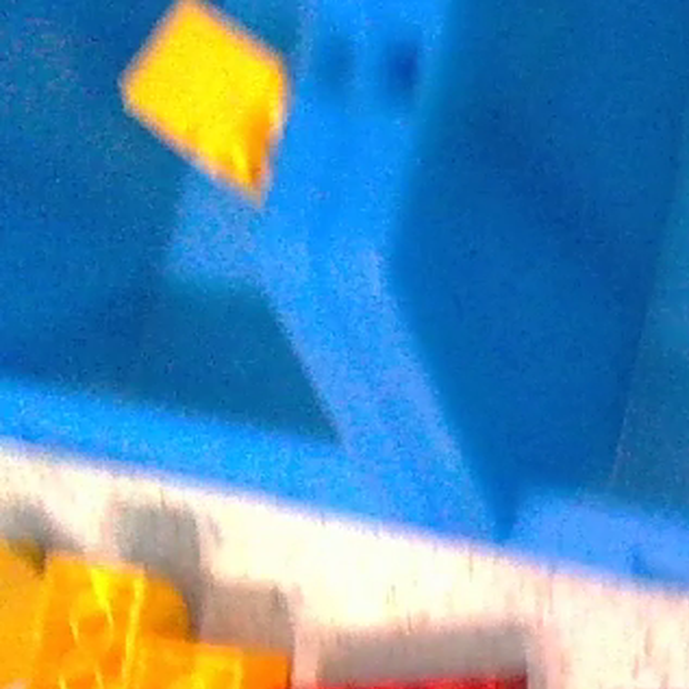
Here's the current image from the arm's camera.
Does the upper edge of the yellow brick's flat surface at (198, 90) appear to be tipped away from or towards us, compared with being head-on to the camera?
Away from us.

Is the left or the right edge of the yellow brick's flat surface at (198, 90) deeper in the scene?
The left edge.

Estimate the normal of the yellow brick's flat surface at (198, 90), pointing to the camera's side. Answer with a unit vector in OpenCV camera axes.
[-0.51, -0.24, -0.83]

